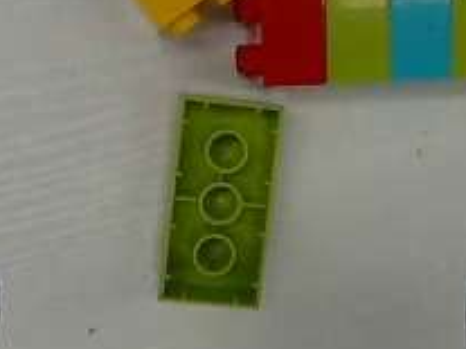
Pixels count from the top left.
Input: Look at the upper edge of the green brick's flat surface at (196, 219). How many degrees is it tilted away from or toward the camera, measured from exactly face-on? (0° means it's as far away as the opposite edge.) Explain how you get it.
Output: Normal (right, down, forward): x=0.05, y=0.02, z=-1.00
Result: toward by 4°
